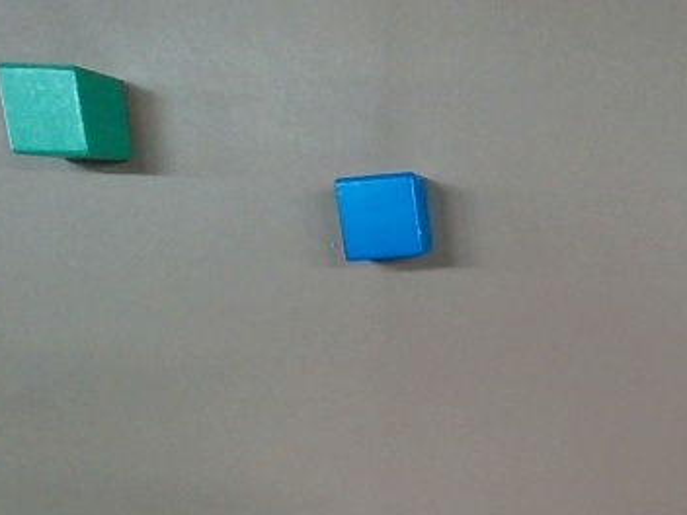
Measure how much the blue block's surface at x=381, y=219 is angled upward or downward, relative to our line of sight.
4 deg down
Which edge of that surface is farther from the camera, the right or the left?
left
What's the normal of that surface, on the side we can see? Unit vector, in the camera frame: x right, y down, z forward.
(-0.23, 0.11, -0.97)
